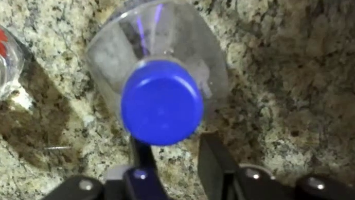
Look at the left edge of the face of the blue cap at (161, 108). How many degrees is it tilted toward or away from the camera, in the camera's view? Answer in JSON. {"direction": "toward", "degrees": 3}
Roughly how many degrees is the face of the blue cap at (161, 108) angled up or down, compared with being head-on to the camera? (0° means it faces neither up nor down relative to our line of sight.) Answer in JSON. {"direction": "down", "degrees": 18}
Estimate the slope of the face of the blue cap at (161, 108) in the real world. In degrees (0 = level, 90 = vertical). 1 degree.
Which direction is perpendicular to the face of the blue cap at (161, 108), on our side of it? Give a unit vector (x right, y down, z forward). (0.09, 0.29, -0.95)
